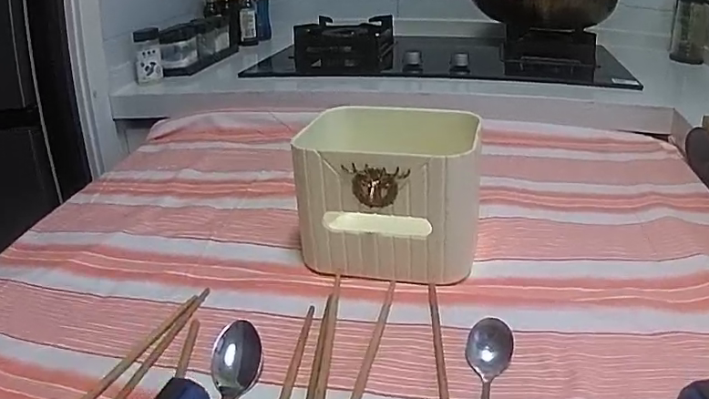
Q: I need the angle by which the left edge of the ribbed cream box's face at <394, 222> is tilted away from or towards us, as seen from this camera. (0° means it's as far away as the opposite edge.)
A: 14 degrees away.
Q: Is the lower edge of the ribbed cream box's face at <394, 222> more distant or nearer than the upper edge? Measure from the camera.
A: More distant.
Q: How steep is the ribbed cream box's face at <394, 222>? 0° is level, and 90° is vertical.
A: 90 degrees.
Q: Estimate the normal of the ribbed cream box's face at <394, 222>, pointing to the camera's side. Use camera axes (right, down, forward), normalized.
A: (-0.28, 0.43, -0.86)
